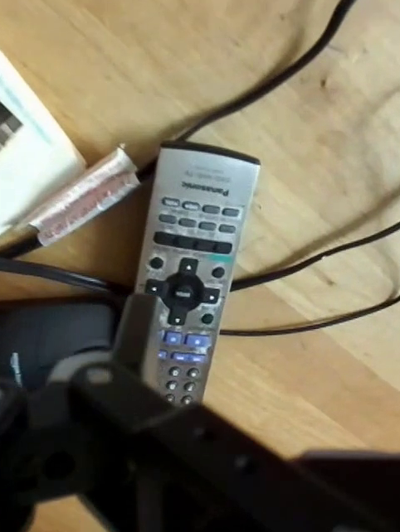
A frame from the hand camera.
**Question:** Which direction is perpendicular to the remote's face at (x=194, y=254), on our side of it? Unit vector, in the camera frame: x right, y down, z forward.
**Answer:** (0.04, 0.36, -0.93)

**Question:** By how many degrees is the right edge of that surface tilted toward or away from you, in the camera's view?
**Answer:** 2 deg away

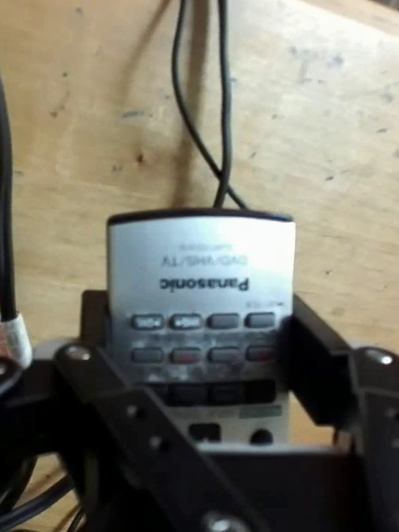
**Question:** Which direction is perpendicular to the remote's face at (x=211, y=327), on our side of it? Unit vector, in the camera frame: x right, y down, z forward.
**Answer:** (0.24, 0.03, -0.97)

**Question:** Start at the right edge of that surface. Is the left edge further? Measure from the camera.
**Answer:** No

